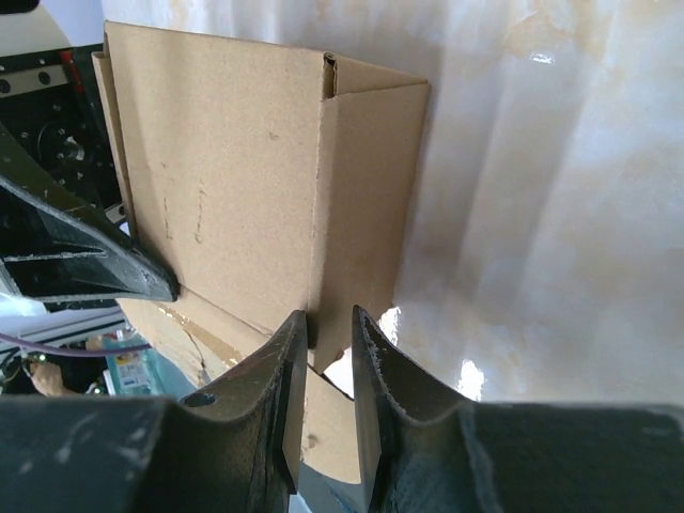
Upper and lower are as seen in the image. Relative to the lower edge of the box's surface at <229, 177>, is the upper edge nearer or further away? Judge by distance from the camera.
Nearer
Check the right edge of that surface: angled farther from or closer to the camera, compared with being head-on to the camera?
Closer to the camera
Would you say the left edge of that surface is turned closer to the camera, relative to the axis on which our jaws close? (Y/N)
N
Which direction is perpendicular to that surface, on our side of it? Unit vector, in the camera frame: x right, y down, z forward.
[-0.62, 0.32, -0.72]
